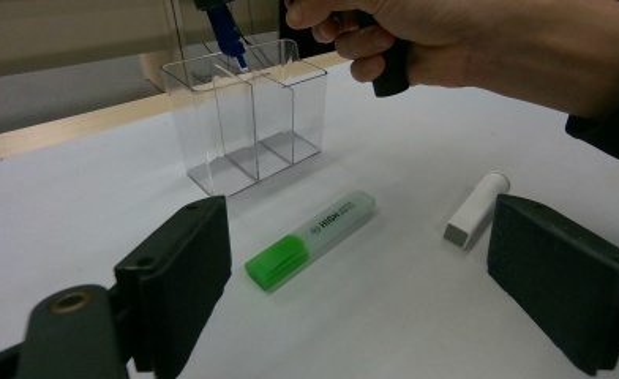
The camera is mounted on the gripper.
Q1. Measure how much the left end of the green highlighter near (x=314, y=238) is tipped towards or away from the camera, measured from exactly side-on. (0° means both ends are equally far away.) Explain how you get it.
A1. Ends: left (x=254, y=282); right (x=371, y=197)
Axis, right to left (right, down, forward): [-0.72, 0.43, -0.54]
Result: 30 degrees towards

